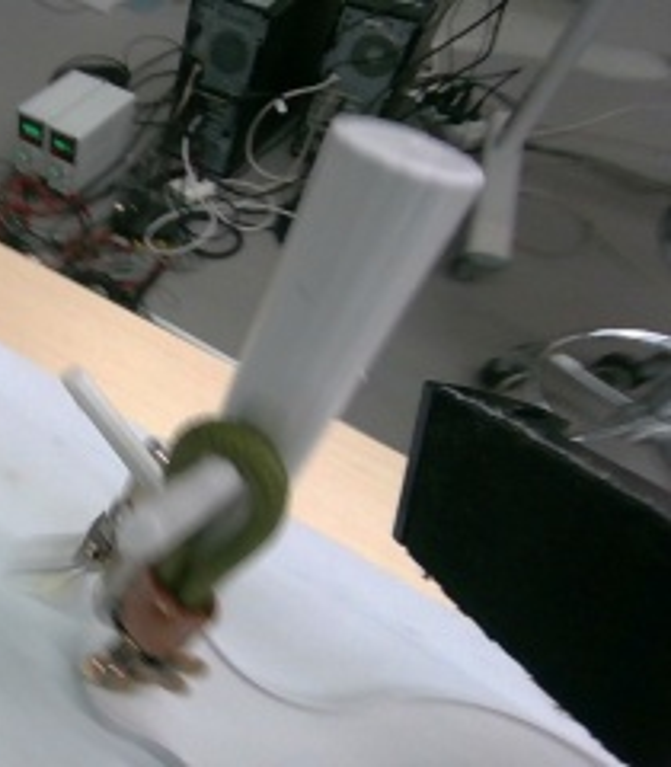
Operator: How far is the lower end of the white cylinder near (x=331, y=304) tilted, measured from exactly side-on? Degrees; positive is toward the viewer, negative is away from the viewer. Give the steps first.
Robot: Ends: lower (x=256, y=458); upper (x=415, y=129)
Axis, upper to lower (right, down, forward): x=-0.33, y=0.66, z=0.68
Result: -40
